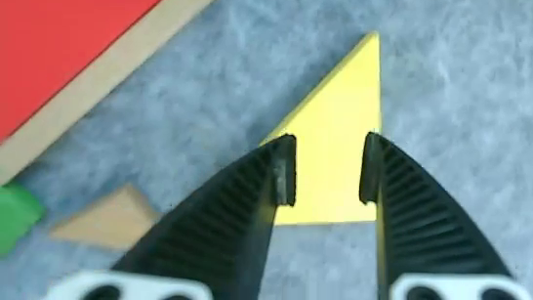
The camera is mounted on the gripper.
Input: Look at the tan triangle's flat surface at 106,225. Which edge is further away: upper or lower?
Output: Lower.
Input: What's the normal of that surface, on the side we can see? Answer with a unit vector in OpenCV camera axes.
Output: [-0.02, 0.43, -0.90]
